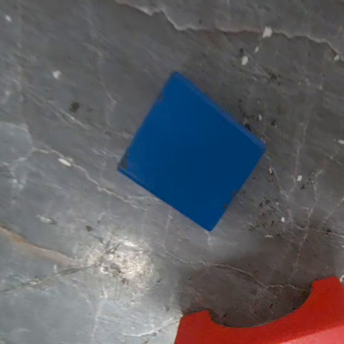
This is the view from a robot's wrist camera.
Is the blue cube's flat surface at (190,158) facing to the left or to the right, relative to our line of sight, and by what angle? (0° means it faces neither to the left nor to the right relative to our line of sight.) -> left by 6 degrees
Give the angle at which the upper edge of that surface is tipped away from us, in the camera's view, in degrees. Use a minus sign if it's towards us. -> -8
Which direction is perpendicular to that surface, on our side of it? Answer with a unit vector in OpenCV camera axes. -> [-0.16, 0.17, -0.97]
